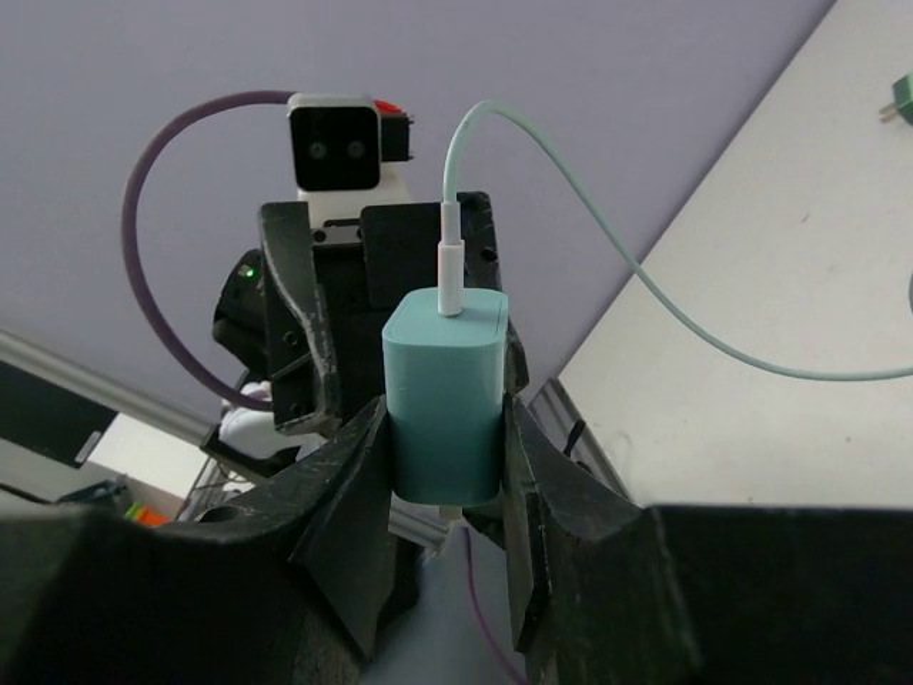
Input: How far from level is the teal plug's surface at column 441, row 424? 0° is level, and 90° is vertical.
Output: 82 deg.
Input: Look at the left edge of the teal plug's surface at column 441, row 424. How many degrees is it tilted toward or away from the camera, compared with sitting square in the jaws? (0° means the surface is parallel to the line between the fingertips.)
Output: 2 deg away.
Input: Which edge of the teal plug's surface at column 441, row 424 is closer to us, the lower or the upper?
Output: Upper.
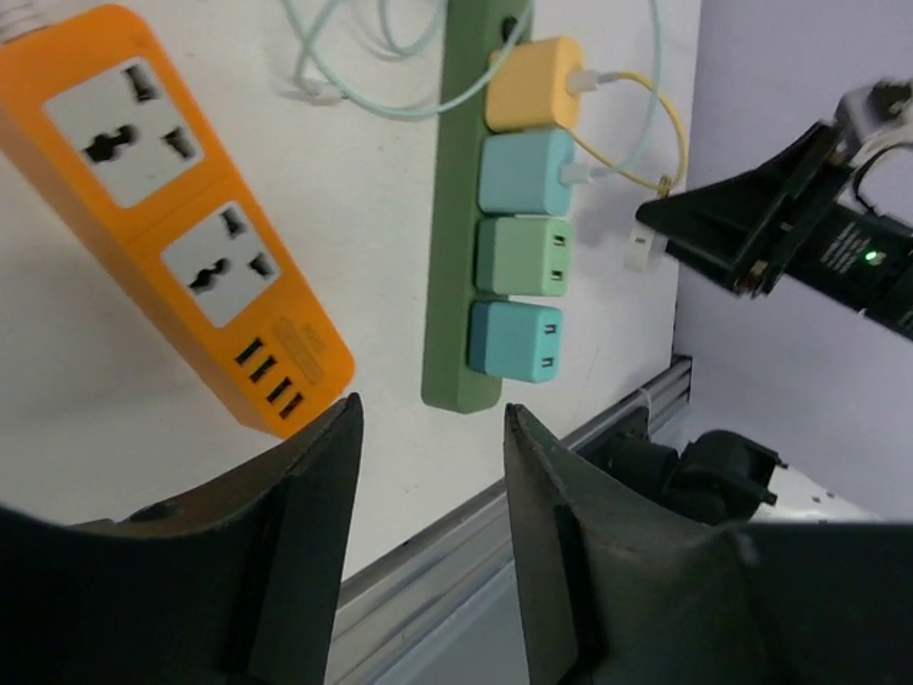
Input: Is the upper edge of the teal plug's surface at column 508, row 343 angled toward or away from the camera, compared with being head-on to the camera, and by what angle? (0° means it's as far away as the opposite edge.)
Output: 6 deg toward.
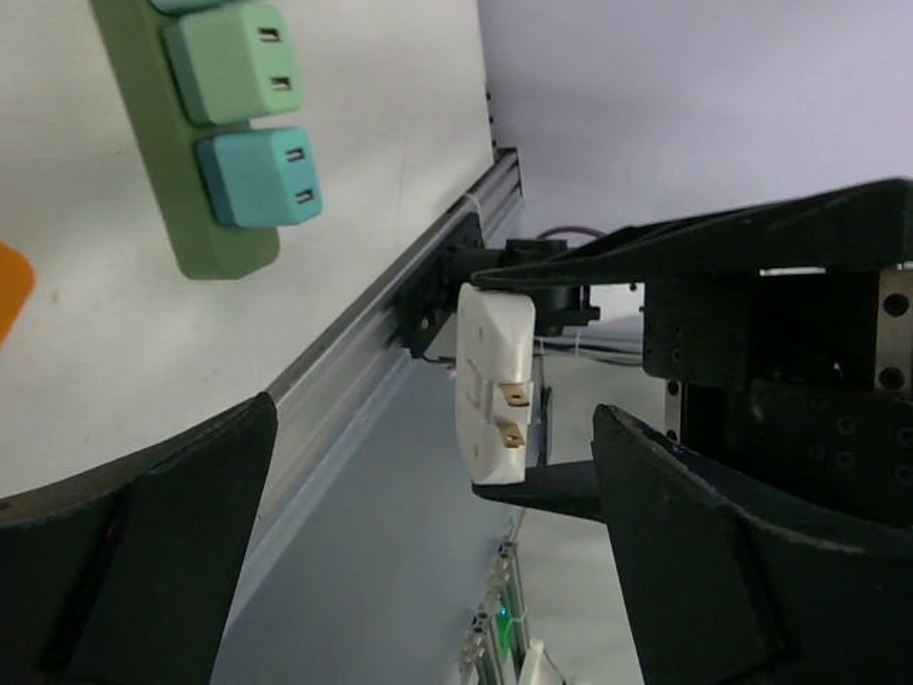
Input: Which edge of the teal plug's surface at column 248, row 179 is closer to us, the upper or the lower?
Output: Upper.
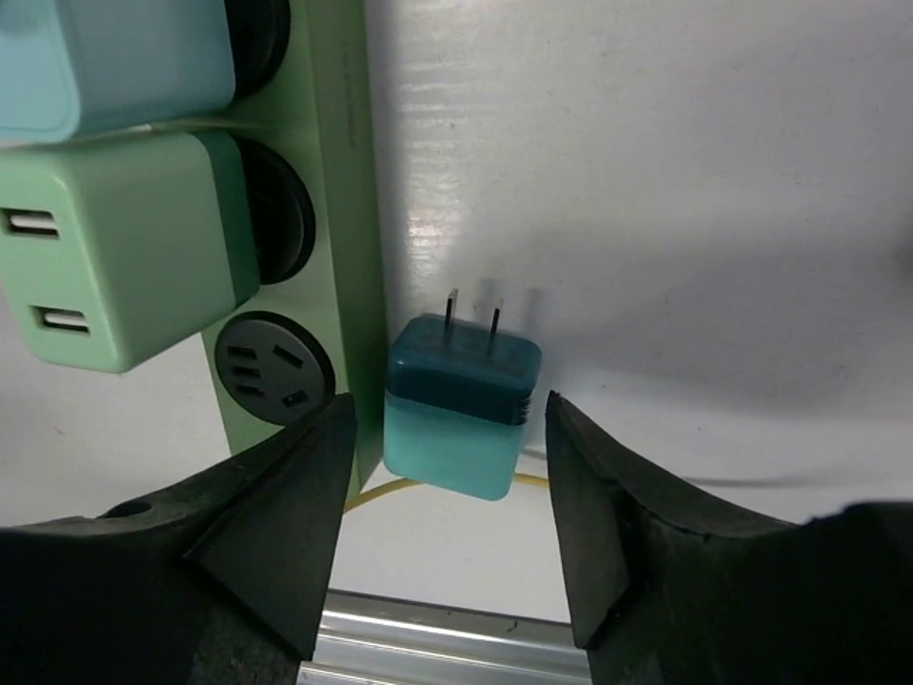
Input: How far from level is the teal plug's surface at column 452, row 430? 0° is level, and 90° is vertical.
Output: 2 deg.
